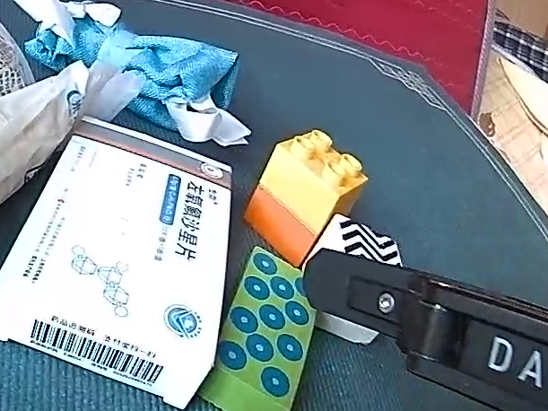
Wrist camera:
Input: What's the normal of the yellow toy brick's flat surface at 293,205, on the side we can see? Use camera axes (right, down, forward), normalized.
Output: [-0.49, 0.26, -0.83]
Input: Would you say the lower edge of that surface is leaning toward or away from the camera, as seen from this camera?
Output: away
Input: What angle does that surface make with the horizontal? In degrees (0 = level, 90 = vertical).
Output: 89°
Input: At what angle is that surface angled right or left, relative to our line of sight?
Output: 28° left
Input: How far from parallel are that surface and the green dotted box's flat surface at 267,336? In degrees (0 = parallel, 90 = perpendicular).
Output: 88°
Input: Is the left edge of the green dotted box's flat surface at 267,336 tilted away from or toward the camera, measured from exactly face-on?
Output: toward
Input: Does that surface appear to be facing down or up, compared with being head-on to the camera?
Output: up
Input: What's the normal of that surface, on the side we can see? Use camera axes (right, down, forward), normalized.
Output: [0.43, -0.75, -0.51]
